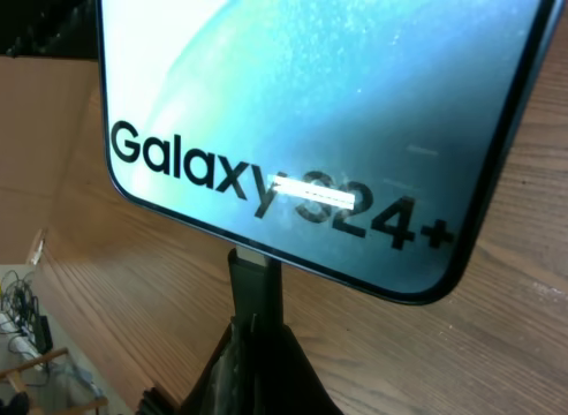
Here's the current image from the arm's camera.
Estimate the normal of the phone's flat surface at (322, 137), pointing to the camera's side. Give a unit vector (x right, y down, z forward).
x=-0.37, y=0.30, z=-0.88
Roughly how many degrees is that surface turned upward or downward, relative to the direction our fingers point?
Up by 6 degrees
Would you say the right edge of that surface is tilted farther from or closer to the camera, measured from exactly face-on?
Closer
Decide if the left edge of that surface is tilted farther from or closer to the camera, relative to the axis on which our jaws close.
Farther
